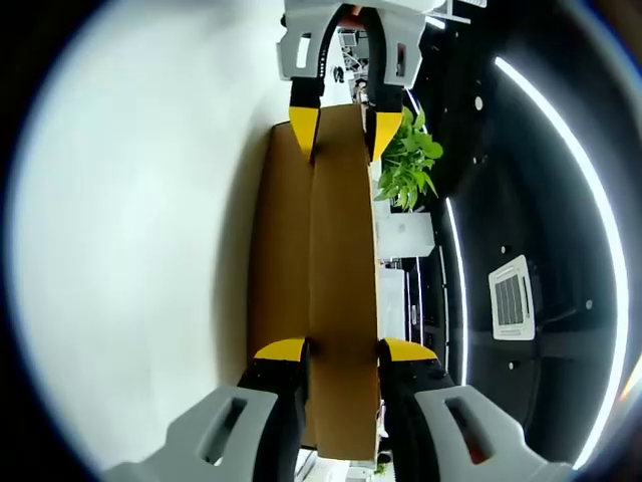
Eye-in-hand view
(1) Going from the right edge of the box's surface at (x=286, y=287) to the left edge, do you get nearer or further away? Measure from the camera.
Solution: Further away.
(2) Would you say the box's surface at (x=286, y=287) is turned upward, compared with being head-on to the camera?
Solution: Yep.
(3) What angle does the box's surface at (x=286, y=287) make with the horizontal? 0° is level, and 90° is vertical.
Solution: 83 degrees.
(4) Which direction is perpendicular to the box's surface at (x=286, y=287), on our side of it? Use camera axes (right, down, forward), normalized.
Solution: (-0.40, -0.32, -0.86)
